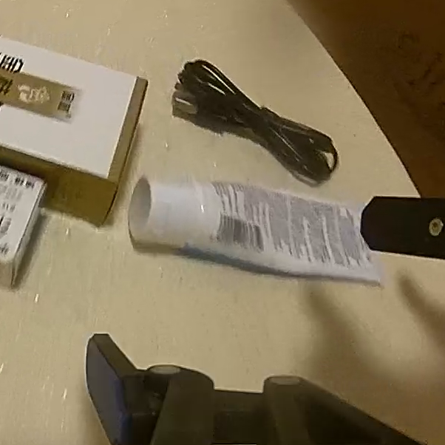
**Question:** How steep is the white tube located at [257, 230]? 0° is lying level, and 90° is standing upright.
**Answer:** 14°.

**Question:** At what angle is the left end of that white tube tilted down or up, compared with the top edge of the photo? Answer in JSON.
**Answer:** {"direction": "up", "degrees": 11}

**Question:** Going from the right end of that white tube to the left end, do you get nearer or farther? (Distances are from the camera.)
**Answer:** Nearer.

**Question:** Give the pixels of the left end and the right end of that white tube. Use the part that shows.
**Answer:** [128, 205] and [384, 255]

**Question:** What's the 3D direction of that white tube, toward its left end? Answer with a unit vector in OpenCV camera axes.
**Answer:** x=-0.80, y=-0.15, z=-0.57

